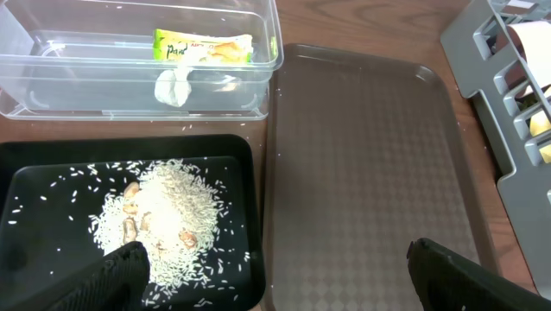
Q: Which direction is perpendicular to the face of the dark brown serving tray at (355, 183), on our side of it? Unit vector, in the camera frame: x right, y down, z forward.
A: (0.18, -0.43, -0.89)
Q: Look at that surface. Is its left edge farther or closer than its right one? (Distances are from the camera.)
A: Closer.
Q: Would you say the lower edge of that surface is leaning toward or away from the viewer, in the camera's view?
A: Toward.
